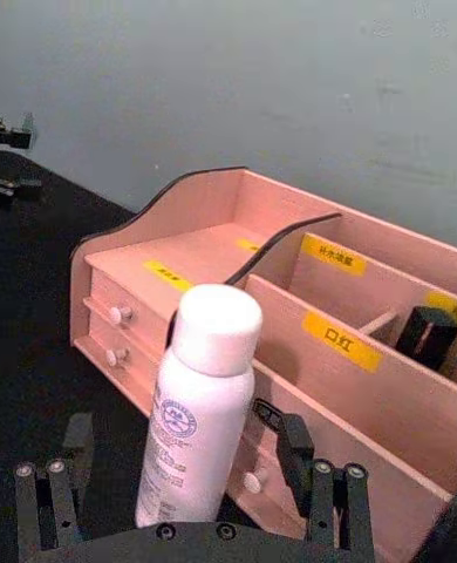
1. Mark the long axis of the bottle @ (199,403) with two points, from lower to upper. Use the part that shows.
(169,536) and (226,285)
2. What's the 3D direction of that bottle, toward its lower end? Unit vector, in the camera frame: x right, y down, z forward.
[-0.20, 0.90, 0.40]
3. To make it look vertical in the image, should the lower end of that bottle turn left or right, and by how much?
turn it right by 13°
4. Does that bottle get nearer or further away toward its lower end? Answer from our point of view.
further away
